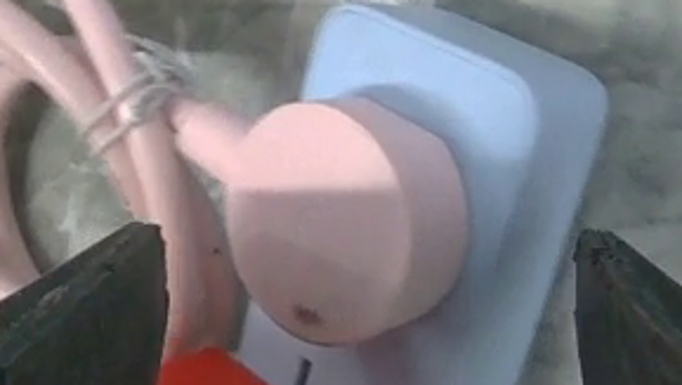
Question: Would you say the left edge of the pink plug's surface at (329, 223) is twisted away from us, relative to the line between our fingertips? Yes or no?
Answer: Yes

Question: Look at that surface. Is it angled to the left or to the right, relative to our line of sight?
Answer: Left

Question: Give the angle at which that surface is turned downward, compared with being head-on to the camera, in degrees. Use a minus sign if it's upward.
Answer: 13

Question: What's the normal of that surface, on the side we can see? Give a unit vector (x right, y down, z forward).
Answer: (-0.54, 0.16, -0.83)

